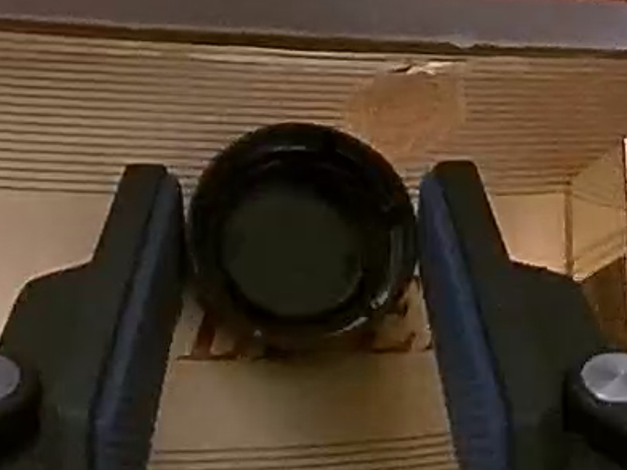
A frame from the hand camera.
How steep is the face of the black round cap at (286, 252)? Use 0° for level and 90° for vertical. 9°.
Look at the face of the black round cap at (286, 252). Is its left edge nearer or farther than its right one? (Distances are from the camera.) Nearer.
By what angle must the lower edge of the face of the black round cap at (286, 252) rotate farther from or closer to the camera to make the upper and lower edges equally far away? Turn it 6° farther from the camera.
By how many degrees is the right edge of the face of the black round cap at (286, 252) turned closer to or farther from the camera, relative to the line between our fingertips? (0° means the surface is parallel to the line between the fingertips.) 9° farther.
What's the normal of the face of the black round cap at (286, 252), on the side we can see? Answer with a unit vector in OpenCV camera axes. x=0.18, y=-0.12, z=-0.98
